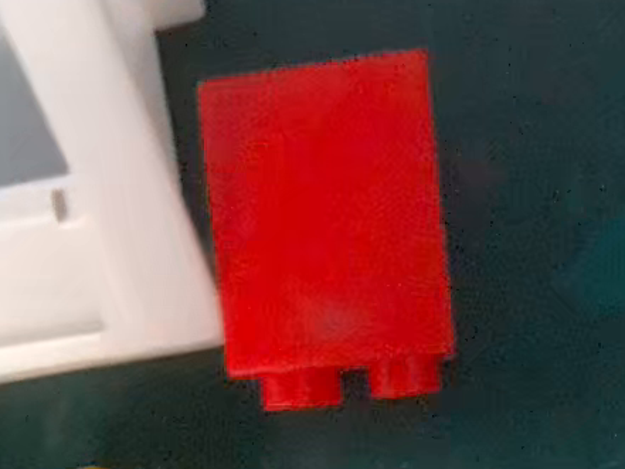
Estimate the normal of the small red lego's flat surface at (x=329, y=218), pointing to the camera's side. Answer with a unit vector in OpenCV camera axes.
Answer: x=-0.12, y=-0.13, z=-0.98
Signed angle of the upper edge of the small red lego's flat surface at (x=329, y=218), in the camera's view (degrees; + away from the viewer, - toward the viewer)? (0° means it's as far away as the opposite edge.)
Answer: 9
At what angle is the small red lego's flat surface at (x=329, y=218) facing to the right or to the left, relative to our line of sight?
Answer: Left by 6°.
